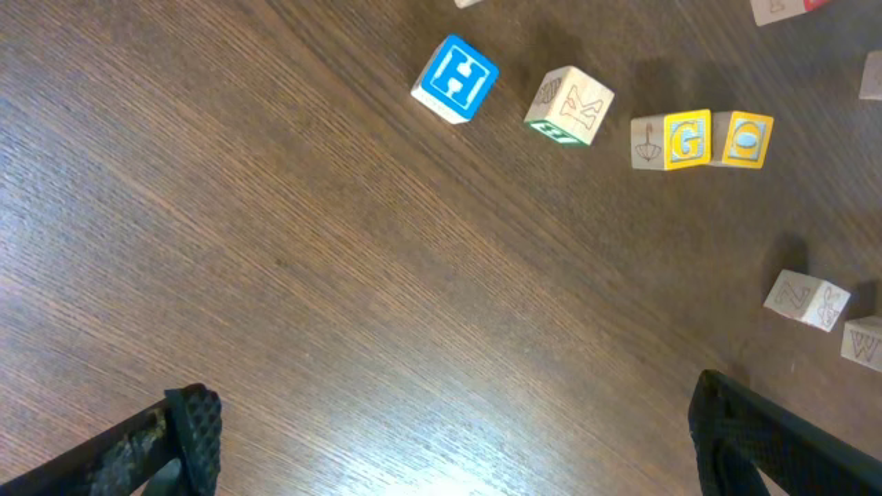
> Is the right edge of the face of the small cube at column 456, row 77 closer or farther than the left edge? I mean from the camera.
Farther.
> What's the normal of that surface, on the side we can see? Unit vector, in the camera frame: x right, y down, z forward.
[0.22, 0.21, -0.95]
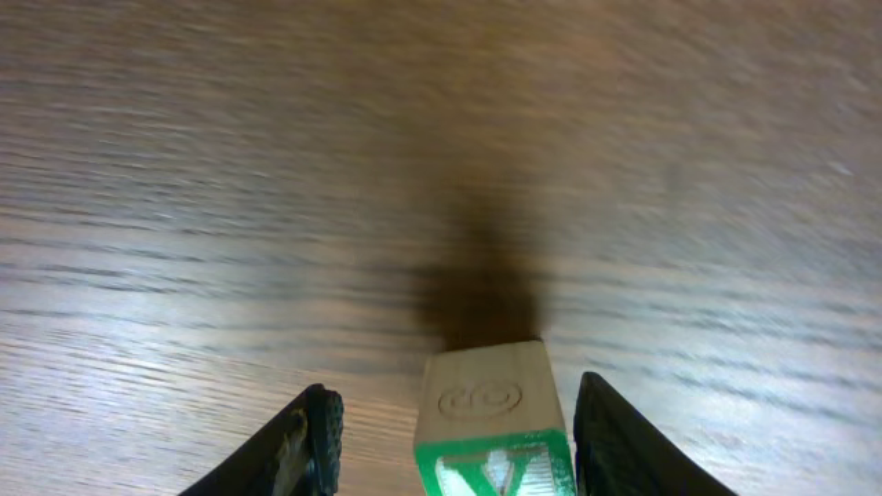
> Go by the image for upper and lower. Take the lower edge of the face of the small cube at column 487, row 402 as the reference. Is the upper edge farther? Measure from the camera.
Yep.
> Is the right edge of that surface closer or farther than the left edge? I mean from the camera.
Closer.
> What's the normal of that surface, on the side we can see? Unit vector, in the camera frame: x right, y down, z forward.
[-0.19, -0.92, -0.33]
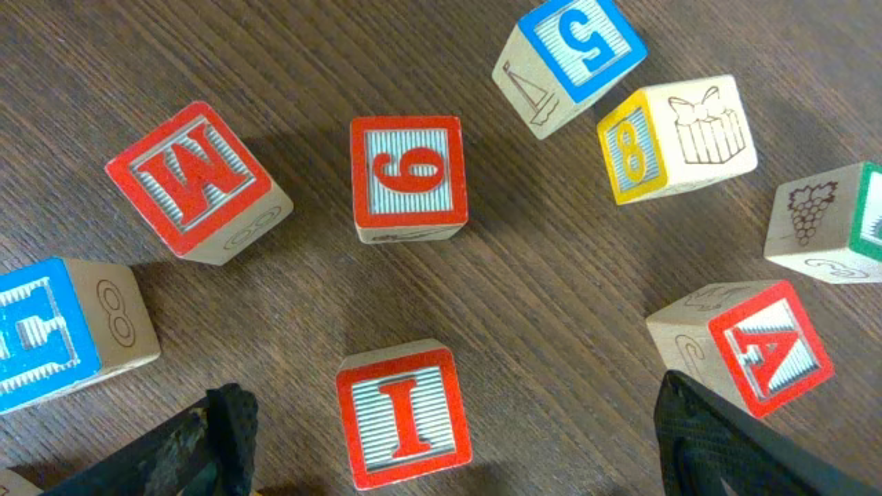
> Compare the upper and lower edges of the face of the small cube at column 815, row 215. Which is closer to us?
Lower.
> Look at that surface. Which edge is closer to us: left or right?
Right.
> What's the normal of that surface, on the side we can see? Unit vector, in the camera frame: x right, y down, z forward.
[-0.94, -0.33, -0.11]
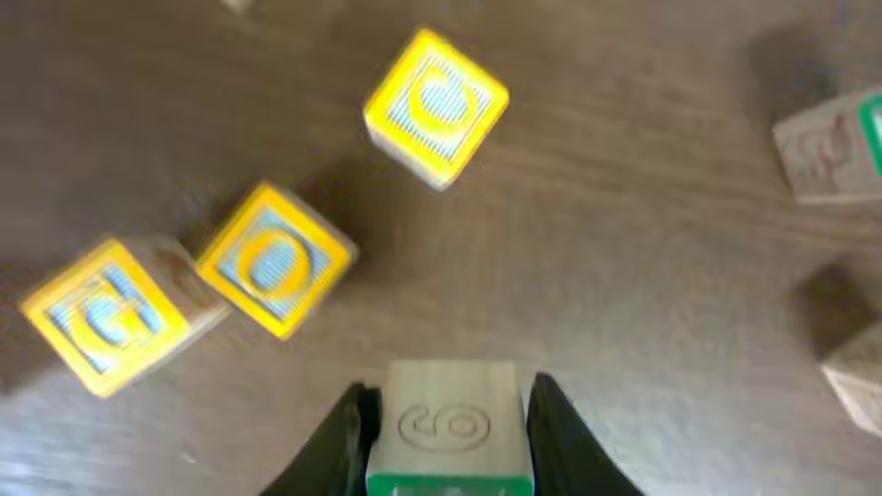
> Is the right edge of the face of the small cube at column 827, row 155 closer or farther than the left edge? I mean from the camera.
Closer.
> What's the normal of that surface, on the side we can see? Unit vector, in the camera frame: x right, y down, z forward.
[-0.93, 0.37, -0.06]
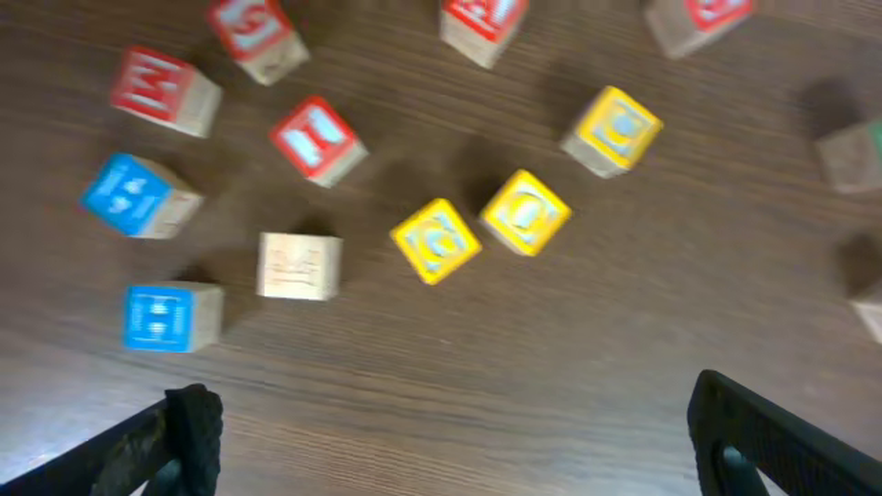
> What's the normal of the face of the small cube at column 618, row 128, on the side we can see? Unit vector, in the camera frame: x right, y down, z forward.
[0.02, 0.01, -1.00]
